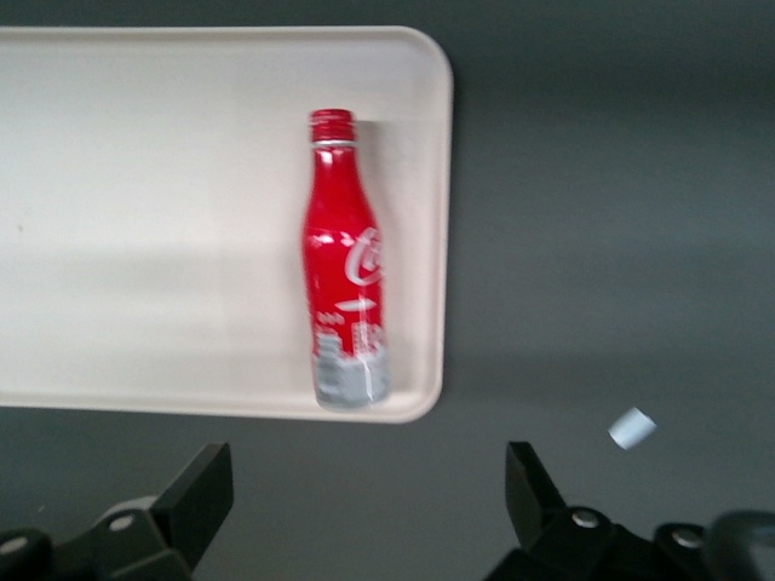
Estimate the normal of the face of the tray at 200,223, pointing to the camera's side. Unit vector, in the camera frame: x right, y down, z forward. x=-0.06, y=0.21, z=-0.97
